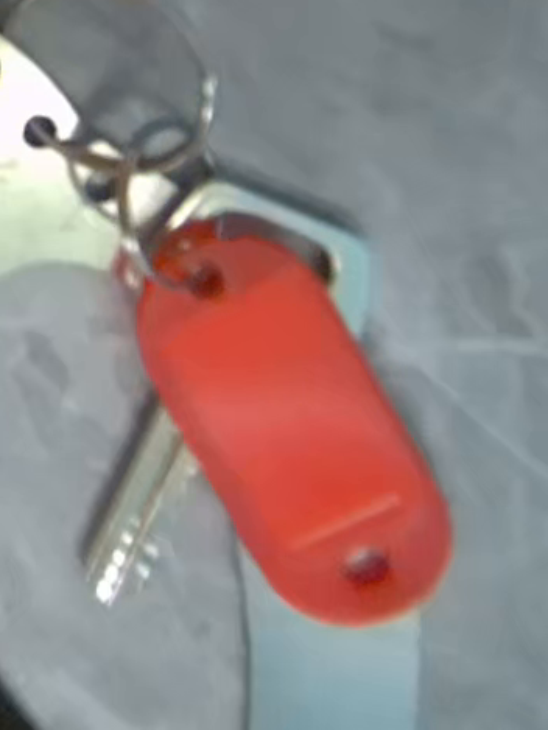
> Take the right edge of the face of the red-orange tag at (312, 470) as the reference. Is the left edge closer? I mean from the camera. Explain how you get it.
Normal (right, down, forward): x=0.37, y=0.53, z=-0.77
Result: yes
